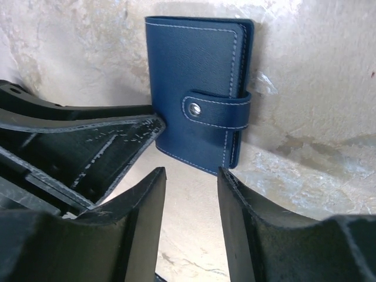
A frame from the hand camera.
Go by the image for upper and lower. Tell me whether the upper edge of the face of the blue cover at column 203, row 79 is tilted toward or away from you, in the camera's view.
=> Toward
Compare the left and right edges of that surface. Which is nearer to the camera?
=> Right
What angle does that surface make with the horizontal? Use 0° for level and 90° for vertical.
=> 1 degree
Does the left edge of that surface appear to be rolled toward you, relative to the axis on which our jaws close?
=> Nope
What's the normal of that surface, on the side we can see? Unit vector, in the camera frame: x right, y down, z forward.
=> [-0.60, 0.43, -0.68]
